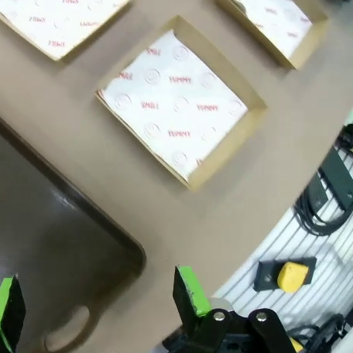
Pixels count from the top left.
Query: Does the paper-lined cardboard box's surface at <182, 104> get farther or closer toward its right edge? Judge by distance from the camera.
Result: farther
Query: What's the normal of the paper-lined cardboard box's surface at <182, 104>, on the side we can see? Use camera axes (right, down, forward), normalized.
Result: (0.27, 0.07, -0.96)
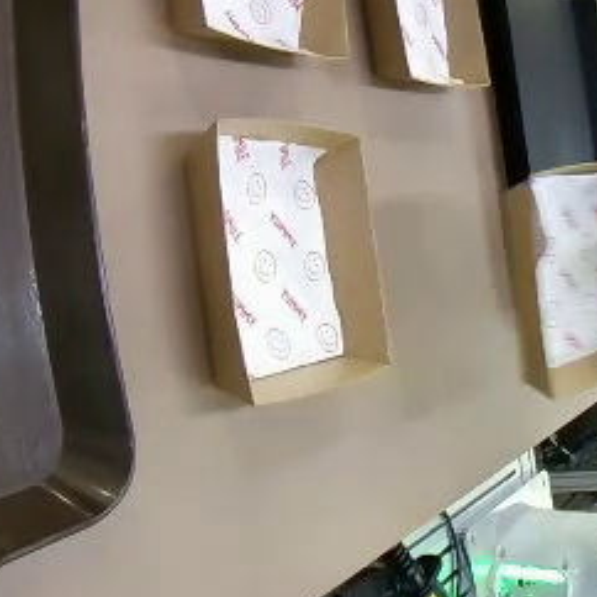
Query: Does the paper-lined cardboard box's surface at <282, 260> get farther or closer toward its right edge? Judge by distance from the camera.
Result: farther
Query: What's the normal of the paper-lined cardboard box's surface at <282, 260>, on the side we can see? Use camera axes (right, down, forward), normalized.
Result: (0.77, -0.11, -0.62)
